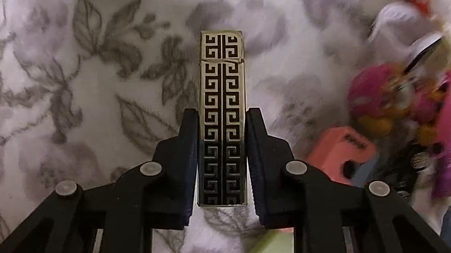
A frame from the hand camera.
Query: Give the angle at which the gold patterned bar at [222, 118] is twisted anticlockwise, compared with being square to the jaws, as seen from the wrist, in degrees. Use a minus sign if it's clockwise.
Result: 1
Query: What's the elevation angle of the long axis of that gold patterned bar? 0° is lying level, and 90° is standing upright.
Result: 1 degree.
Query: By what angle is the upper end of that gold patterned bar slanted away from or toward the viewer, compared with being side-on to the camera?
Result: Away from the viewer by 7 degrees.
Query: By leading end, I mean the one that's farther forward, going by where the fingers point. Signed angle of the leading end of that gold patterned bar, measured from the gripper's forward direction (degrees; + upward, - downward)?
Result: 53
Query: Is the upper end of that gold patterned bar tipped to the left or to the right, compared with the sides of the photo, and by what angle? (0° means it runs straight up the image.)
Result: To the left by 1 degree.
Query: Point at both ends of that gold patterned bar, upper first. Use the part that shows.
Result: [220, 30] and [223, 205]
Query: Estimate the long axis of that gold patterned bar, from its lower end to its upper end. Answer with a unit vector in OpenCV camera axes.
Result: x=-0.02, y=-1.00, z=0.09
